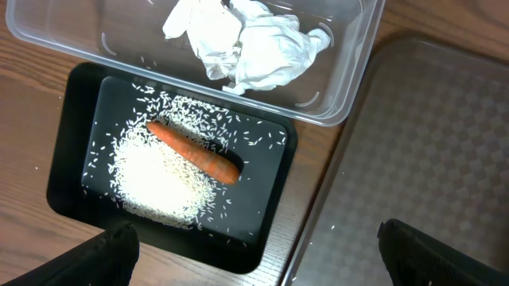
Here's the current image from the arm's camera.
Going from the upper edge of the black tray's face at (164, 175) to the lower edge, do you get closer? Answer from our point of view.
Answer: No.
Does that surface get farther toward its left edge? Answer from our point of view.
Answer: Yes.
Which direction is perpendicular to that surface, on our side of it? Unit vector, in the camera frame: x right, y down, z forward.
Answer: x=-0.10, y=0.08, z=-0.99
